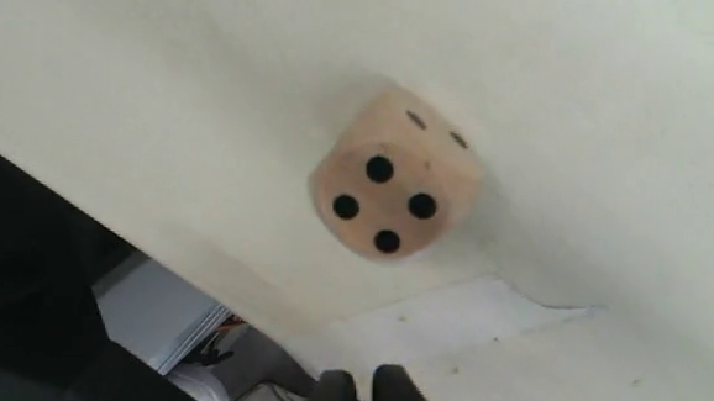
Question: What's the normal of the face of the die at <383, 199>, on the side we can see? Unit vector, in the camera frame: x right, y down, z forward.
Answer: (-0.12, 0.30, -0.95)

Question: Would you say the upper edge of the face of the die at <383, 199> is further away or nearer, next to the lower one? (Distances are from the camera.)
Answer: nearer

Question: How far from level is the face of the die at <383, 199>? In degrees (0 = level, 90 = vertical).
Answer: 7 degrees

